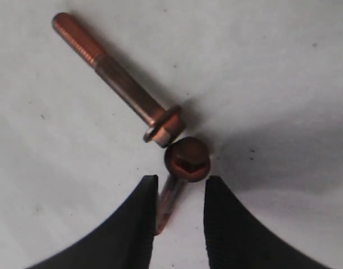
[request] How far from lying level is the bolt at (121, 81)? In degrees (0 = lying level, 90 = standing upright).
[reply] 5 deg
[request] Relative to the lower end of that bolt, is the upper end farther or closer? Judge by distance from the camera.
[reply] farther
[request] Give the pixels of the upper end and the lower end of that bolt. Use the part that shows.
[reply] (56, 14) and (175, 138)
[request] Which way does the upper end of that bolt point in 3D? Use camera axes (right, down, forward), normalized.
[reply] (-0.69, -0.72, 0.13)
